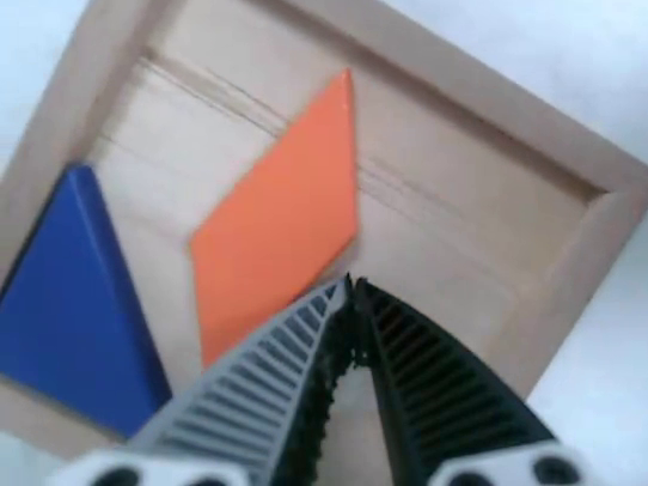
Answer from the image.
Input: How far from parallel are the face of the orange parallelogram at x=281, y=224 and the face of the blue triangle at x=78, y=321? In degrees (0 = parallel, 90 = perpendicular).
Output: 1°
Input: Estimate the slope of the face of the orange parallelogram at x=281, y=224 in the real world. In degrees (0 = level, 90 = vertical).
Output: 2°
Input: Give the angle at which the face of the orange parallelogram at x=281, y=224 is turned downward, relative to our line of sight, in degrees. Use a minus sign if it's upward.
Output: 11
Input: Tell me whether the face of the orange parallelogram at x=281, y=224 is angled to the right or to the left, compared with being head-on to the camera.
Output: left
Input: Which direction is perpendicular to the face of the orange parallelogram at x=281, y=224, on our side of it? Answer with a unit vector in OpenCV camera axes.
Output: x=-0.14, y=0.22, z=-0.97
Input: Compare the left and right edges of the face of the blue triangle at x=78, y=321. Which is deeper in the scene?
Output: left
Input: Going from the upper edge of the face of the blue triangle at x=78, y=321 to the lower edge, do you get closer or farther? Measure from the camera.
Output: farther
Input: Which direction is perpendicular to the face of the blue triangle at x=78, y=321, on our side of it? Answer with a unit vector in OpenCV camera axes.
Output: x=-0.15, y=0.24, z=-0.96
